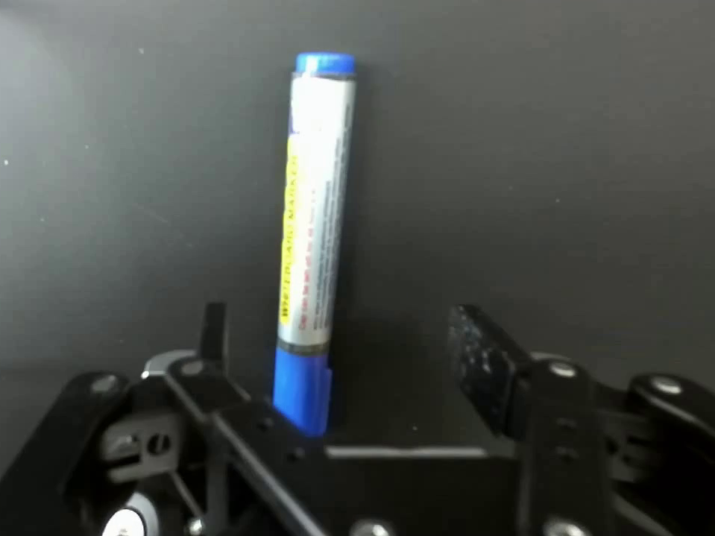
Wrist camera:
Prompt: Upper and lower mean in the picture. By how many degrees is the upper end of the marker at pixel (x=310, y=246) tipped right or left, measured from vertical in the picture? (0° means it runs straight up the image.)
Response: 4 degrees right

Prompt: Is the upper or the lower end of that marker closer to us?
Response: the upper end

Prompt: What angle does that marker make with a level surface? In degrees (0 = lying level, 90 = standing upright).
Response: 0 degrees

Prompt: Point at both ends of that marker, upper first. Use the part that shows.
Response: (x=325, y=52) and (x=297, y=434)

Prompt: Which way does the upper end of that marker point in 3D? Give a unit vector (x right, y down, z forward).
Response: (0.10, -0.95, -0.30)

